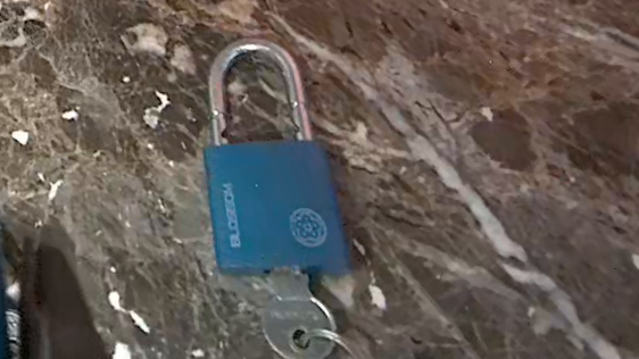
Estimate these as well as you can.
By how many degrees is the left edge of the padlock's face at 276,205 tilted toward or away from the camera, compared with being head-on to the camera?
Toward by 1°.
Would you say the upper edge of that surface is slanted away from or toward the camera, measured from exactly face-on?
Away.
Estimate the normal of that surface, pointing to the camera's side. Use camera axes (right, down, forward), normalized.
x=0.06, y=-0.28, z=-0.96
